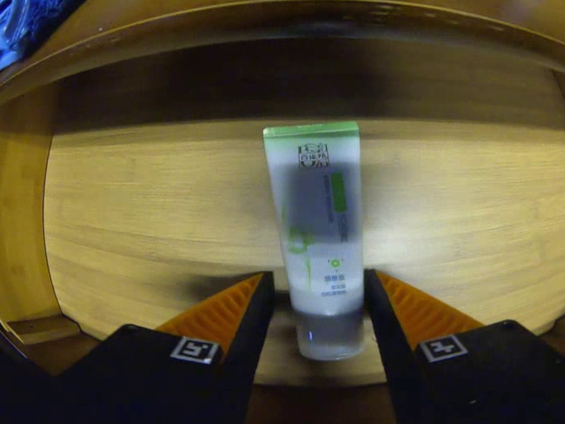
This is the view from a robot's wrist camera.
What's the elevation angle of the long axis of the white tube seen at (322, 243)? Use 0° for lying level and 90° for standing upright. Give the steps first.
Ends: upper (310, 124); lower (335, 361)
Axis, lower to upper (right, down, forward): [-0.10, -0.98, -0.18]
Up: [-0.13, 0.04, -0.99]
Result: 9°
